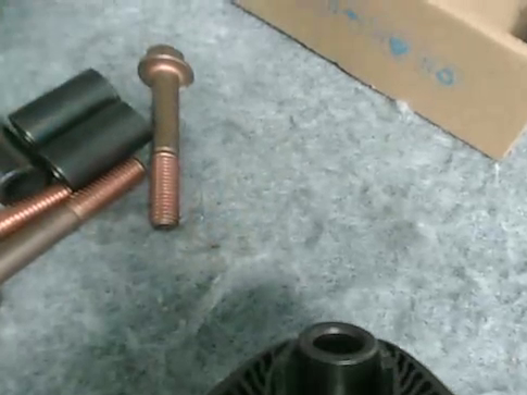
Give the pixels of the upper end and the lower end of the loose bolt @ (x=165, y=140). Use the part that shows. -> (x=166, y=46) and (x=164, y=228)
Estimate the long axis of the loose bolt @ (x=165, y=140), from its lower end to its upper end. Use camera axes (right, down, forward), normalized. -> [-0.04, -0.88, 0.47]
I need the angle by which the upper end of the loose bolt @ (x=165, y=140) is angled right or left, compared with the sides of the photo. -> 1° right.
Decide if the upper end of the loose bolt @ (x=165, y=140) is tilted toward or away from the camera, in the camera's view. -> Away from the camera.
